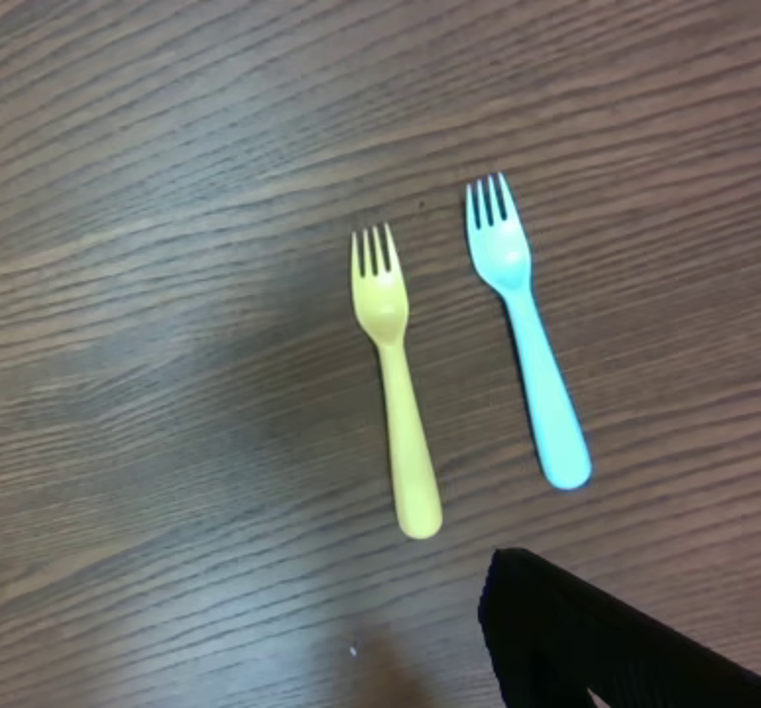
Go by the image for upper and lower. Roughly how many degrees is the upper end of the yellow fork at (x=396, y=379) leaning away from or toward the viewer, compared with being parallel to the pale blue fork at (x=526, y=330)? 2° away from the viewer
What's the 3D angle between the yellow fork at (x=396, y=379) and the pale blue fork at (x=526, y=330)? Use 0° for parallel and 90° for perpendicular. 8°
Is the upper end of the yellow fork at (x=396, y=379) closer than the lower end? yes
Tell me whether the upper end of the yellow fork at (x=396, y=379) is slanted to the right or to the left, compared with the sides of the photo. to the left
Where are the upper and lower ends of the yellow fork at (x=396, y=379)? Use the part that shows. (x=366, y=228) and (x=426, y=538)
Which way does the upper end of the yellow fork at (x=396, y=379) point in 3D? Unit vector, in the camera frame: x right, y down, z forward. x=-0.18, y=-0.97, z=-0.17
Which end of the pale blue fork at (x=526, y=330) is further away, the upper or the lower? the lower end
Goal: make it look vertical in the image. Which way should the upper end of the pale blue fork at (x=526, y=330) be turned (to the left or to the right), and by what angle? turn it 18° to the right
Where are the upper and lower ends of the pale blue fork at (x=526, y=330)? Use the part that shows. (x=477, y=180) and (x=577, y=488)
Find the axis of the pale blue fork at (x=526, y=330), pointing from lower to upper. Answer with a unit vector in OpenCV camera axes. x=-0.31, y=-0.93, z=-0.20
